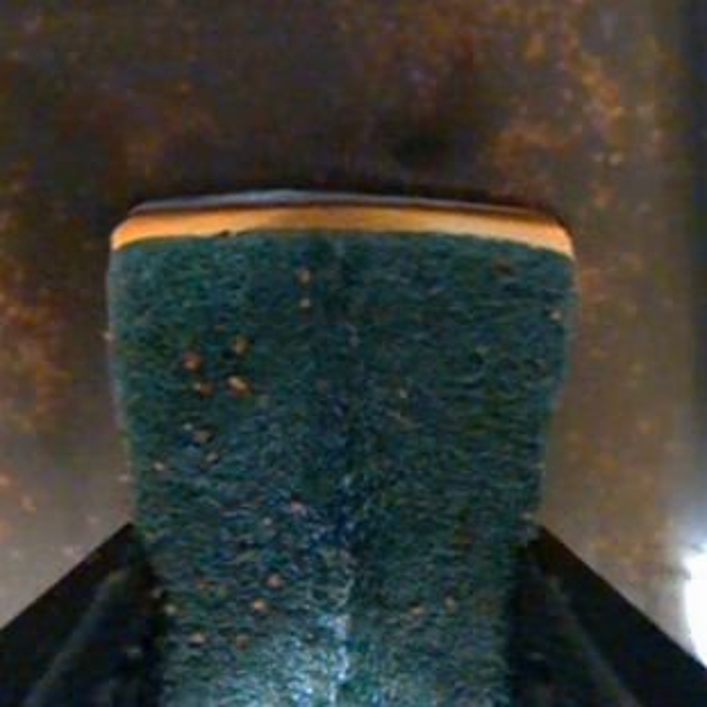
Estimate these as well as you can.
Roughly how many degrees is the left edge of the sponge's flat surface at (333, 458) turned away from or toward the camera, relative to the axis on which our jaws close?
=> 2° toward
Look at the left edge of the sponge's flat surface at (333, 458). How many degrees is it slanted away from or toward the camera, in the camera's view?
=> 2° toward
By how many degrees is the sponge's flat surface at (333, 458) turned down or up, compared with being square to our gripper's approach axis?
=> 19° up
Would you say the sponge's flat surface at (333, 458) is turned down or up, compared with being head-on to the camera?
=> down
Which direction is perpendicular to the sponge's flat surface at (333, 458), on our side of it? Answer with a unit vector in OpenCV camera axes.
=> [0.07, 0.20, -0.98]
